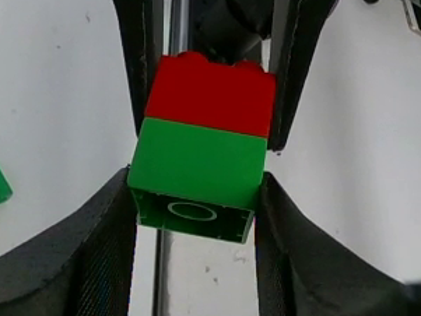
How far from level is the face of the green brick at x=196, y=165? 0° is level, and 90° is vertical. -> 35 degrees.
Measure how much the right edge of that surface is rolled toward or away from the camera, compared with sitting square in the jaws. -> 1 degree away.
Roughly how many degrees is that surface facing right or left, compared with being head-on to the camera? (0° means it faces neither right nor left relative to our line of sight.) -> 2 degrees left.
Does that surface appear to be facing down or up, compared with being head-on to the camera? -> Up.
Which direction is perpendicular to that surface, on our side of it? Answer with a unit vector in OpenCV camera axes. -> [0.00, -0.33, -0.95]
